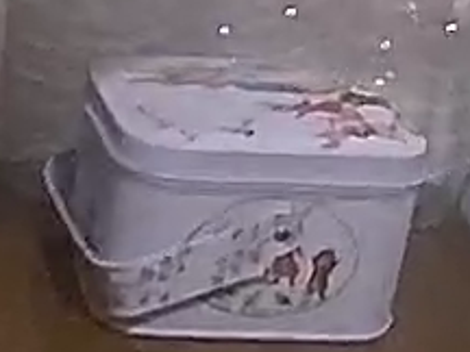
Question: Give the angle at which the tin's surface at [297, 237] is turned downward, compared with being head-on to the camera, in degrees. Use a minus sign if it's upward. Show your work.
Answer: Normal (right, down, forward): (0.32, 0.36, -0.88)
Result: 25

